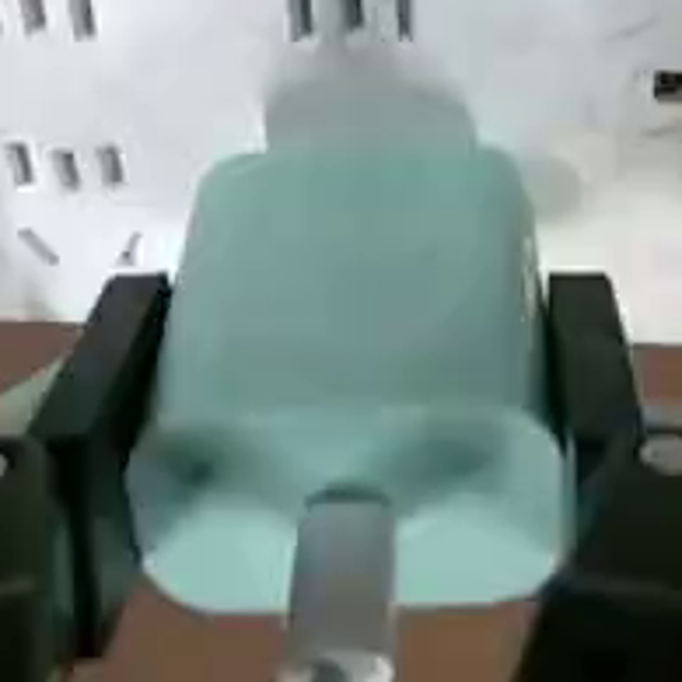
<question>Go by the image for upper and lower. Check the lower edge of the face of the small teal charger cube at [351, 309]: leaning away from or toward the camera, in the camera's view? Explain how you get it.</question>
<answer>Normal (right, down, forward): (-0.05, -0.71, -0.70)
Result: toward the camera</answer>
